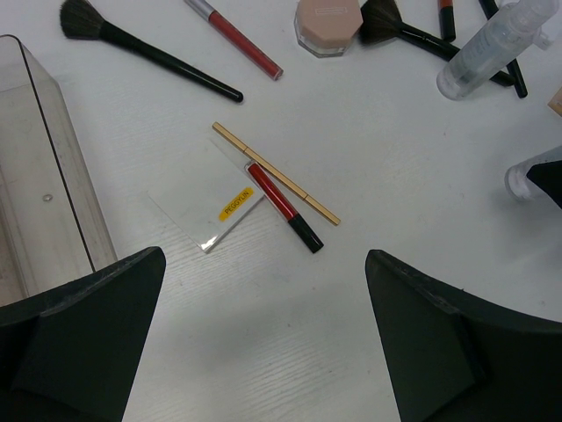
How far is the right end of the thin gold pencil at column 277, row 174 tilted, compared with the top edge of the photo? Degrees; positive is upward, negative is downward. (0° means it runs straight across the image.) -38
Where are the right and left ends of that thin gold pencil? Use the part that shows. column 338, row 223 and column 213, row 124
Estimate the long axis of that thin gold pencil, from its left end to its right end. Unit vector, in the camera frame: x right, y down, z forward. [0.78, 0.62, -0.03]
